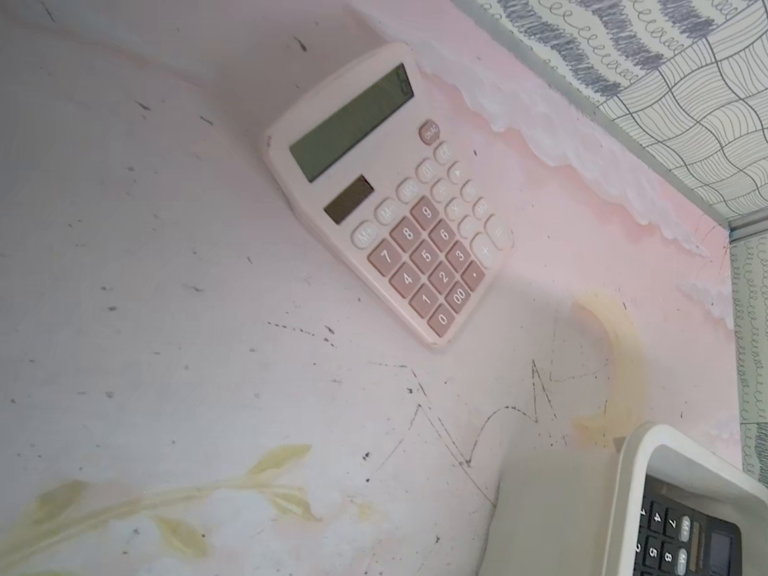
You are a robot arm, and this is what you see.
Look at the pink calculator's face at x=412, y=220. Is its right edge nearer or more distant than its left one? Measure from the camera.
More distant.
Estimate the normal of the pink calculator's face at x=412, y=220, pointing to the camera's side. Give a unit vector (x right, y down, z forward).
(0.50, -0.14, -0.85)
